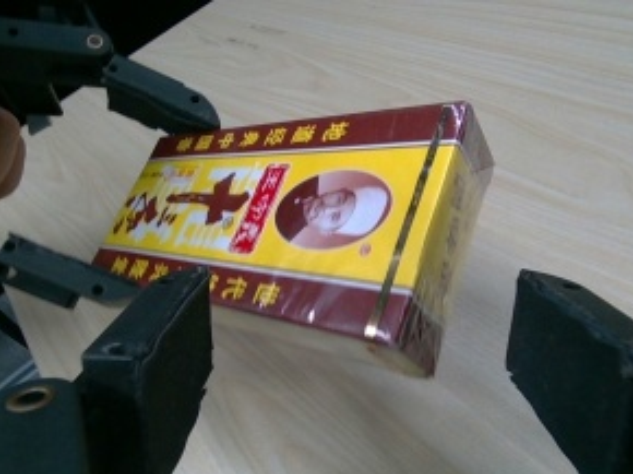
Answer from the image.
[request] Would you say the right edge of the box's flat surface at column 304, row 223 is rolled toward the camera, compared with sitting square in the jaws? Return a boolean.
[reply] true
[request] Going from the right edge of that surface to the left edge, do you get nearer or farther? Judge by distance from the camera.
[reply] farther
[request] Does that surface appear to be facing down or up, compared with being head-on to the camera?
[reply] up
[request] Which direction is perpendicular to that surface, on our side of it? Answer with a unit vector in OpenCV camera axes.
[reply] x=-0.50, y=-0.48, z=-0.72
